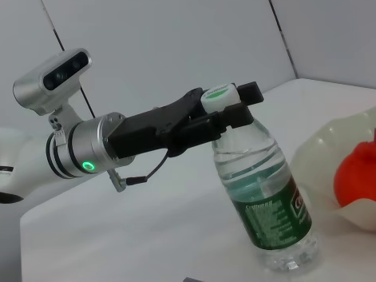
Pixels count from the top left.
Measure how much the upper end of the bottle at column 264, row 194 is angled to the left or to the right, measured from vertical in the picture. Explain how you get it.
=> Ends: upper column 230, row 126; lower column 300, row 269
Result: 26 deg to the left
